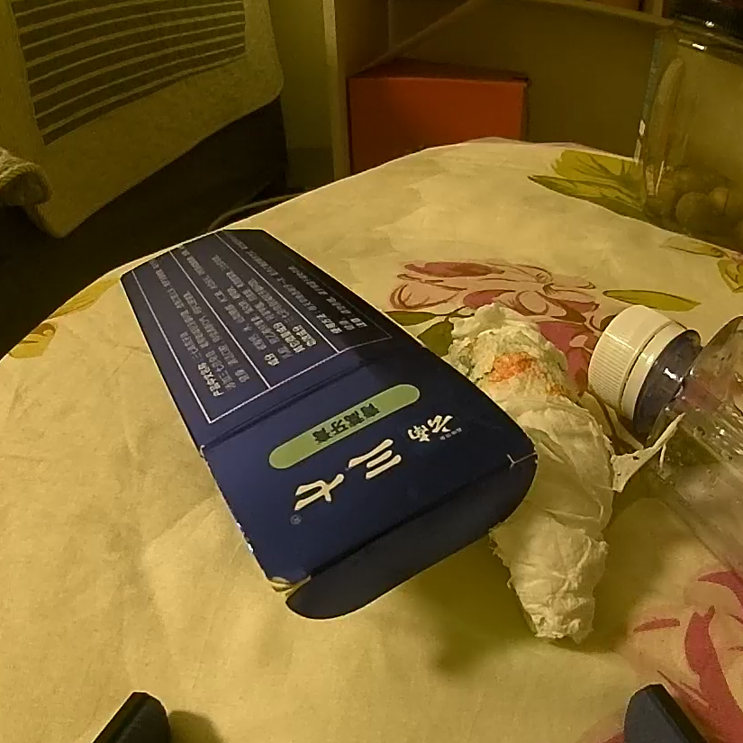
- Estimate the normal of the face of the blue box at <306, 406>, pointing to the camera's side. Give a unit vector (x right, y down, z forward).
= (-0.14, -0.75, -0.64)
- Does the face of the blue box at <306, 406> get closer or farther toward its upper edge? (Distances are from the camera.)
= farther
